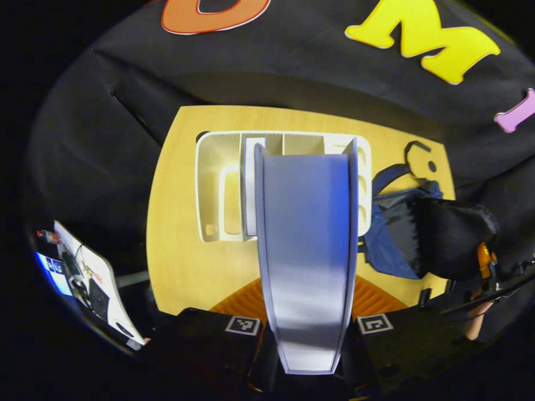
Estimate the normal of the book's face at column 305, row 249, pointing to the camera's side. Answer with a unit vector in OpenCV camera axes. (-0.18, 0.03, -0.98)
